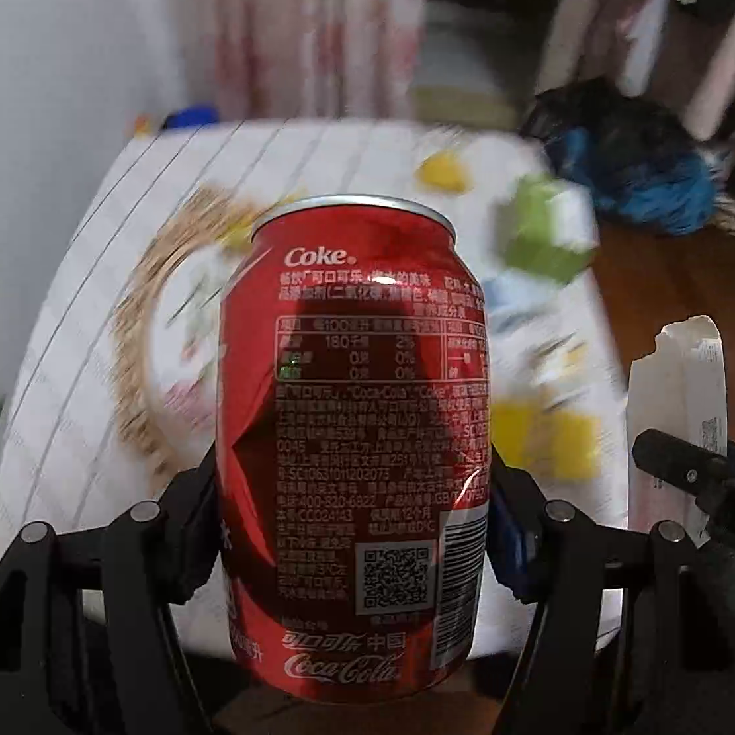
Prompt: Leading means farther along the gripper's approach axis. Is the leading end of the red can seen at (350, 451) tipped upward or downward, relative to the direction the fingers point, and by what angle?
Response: 61° up

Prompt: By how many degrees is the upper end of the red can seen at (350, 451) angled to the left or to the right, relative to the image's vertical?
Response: 0°

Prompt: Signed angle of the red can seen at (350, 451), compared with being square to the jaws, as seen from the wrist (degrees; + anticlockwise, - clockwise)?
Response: 1

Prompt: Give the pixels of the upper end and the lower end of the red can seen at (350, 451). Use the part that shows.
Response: (348, 195) and (352, 702)

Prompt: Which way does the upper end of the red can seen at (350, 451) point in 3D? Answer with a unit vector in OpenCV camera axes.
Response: [-0.02, -0.99, 0.14]

